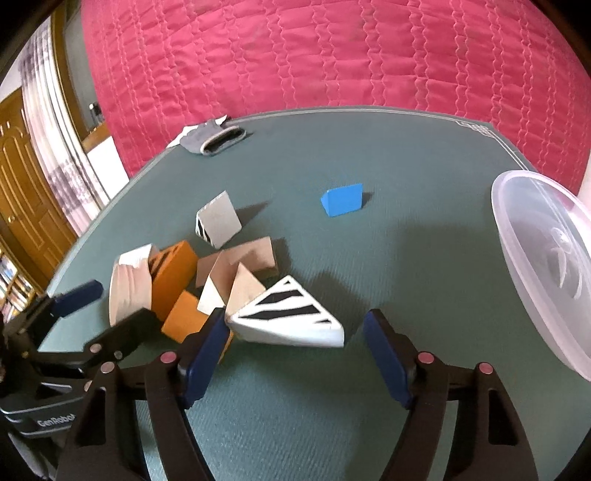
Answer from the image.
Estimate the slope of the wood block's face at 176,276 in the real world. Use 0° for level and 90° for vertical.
82 deg
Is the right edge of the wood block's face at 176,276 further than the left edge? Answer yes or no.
yes
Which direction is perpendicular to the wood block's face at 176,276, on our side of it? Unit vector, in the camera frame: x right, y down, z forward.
(0.89, 0.04, -0.46)
